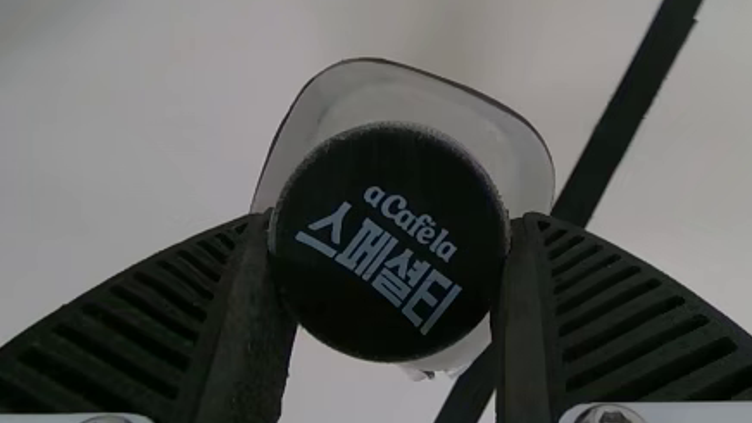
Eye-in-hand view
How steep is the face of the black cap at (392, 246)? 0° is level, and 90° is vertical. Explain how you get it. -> Normal (right, down, forward): (-0.11, 0.12, -0.99)
Up: (-0.05, 0.00, -1.00)
Result: 8°
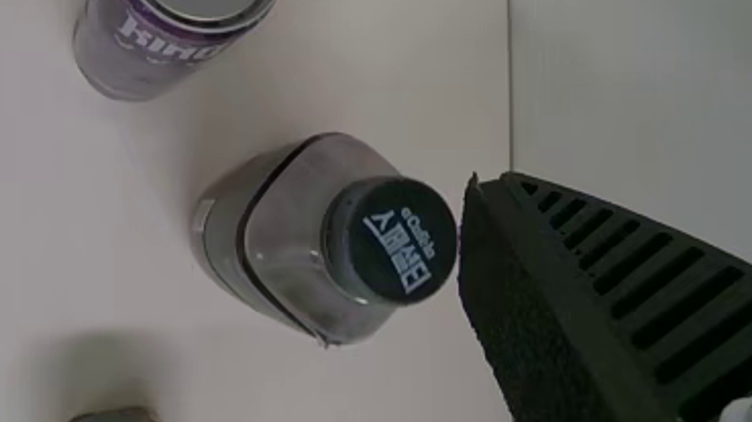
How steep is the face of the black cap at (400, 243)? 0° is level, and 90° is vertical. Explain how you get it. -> Normal (right, down, forward): (0.41, 0.01, -0.91)
Up: (0.43, -0.01, -0.90)
Result: 2°
